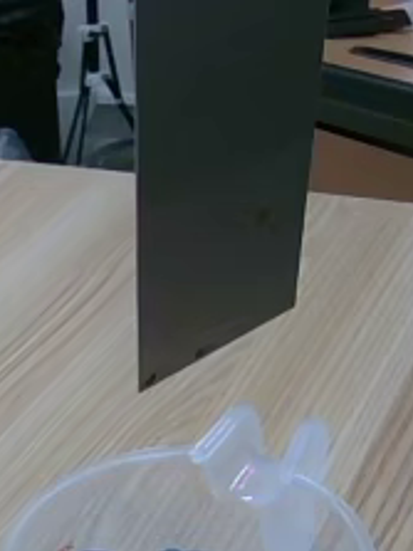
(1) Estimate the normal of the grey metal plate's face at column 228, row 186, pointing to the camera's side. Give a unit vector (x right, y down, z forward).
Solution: (0.62, 0.34, -0.71)
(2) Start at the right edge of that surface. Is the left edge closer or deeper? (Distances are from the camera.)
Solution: closer
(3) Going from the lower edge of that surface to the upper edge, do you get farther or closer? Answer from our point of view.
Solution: closer
